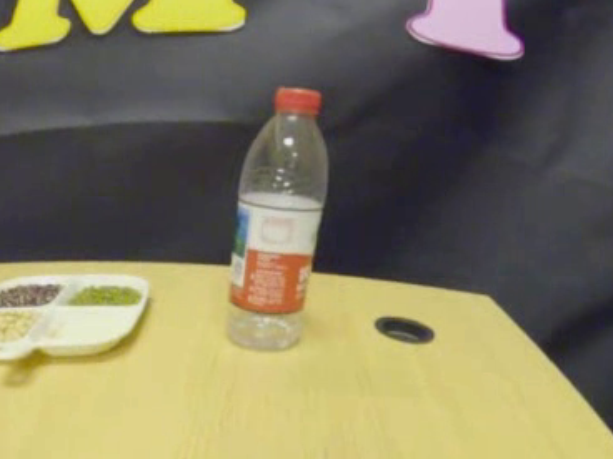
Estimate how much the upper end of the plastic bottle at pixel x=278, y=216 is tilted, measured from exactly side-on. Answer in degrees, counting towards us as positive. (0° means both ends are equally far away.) 6
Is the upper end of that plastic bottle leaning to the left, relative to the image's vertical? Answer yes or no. no
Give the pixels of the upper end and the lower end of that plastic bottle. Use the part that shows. x=299, y=88 and x=260, y=348
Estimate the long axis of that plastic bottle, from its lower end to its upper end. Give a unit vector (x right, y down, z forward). (0.13, -0.98, -0.12)
